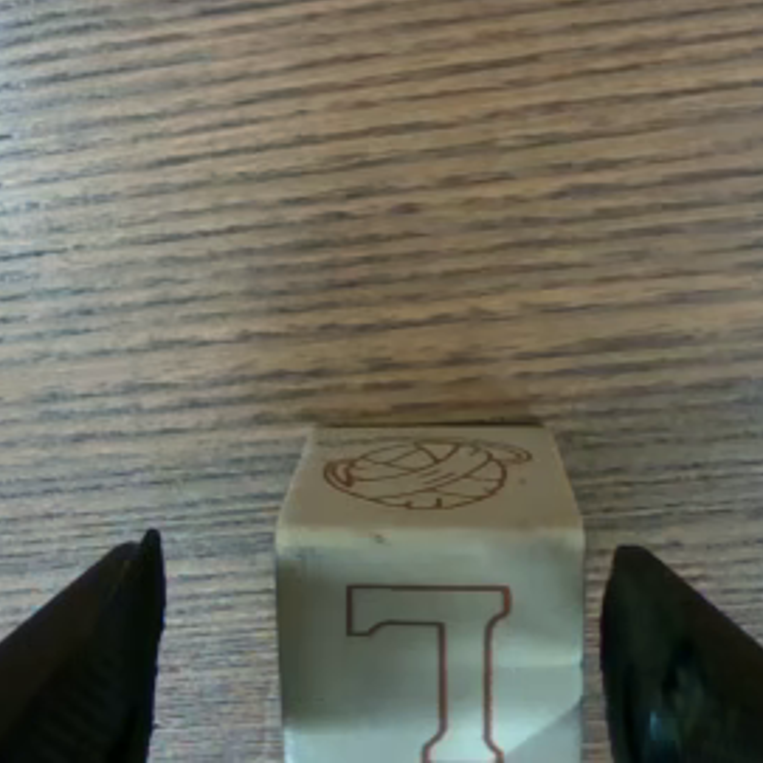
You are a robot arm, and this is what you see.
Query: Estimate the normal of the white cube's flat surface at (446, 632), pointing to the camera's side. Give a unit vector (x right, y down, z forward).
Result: (-0.04, 0.21, -0.98)
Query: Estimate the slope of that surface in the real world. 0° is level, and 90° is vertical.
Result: 6°
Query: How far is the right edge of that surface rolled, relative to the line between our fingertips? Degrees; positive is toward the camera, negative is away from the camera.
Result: 2
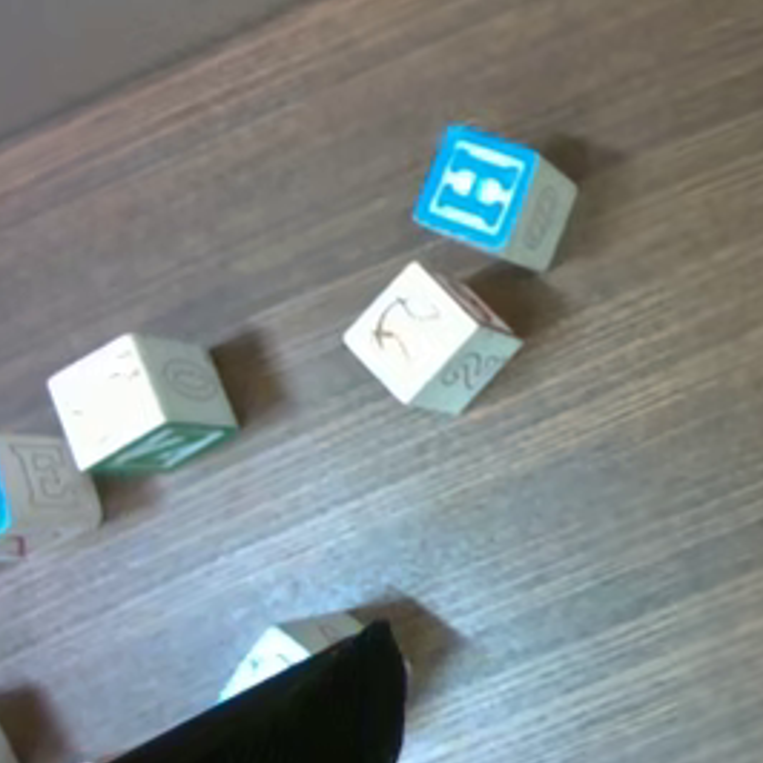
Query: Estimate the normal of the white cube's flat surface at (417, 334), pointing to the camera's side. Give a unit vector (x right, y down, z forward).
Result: (-0.53, -0.09, -0.84)
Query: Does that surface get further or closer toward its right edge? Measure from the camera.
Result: Closer
